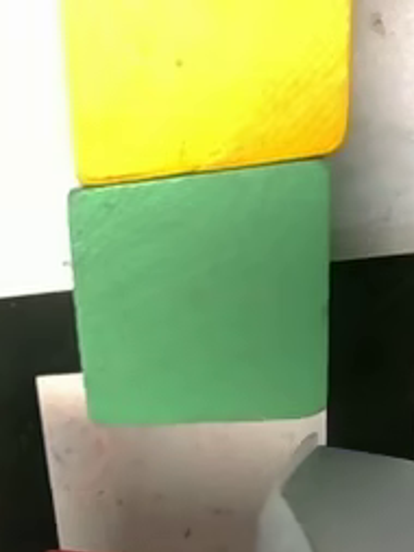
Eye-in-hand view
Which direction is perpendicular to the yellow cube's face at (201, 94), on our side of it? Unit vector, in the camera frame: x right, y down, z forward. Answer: [0.00, 0.21, -0.98]
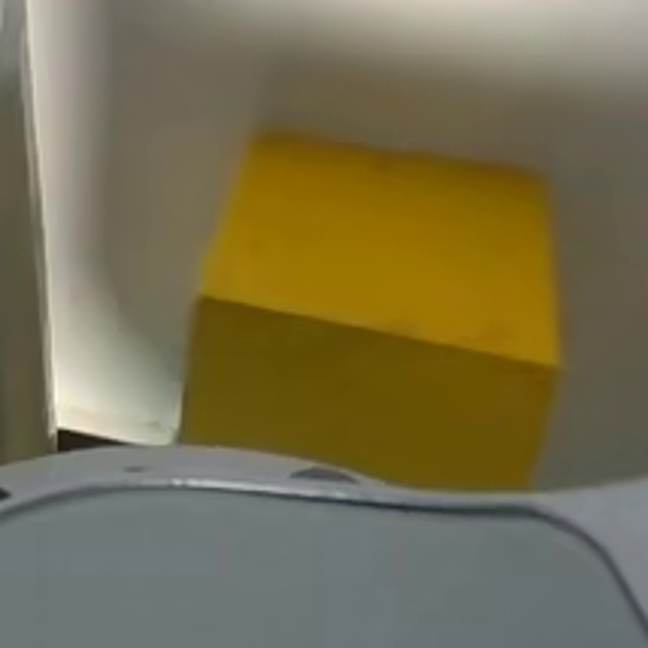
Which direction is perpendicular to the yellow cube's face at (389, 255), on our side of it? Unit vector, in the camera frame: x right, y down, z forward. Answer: [0.17, -0.79, -0.60]
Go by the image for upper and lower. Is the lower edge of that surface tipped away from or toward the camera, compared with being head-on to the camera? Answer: toward the camera
